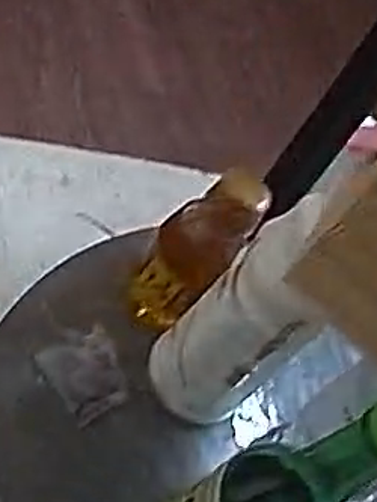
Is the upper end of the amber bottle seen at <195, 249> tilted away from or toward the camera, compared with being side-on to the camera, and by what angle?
Toward the camera by 35°.
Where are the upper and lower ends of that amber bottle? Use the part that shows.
<256, 177> and <133, 320>
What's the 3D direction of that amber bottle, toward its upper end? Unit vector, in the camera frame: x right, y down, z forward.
[0.54, -0.62, -0.57]
